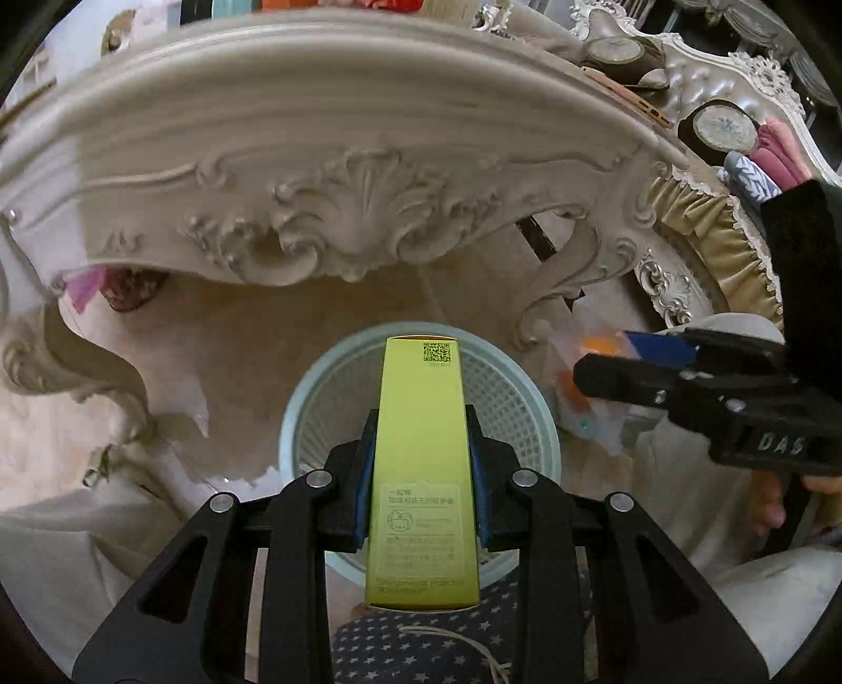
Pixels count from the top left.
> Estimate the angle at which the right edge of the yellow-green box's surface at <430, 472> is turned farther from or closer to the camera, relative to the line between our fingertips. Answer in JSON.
{"direction": "farther", "degrees": 2}
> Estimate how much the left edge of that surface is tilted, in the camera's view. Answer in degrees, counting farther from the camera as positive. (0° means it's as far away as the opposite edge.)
-5
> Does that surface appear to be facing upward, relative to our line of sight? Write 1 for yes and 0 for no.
1
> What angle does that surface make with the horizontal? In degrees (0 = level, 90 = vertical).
23°
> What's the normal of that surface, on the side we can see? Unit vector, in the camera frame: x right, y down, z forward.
(0.05, -0.75, -0.66)
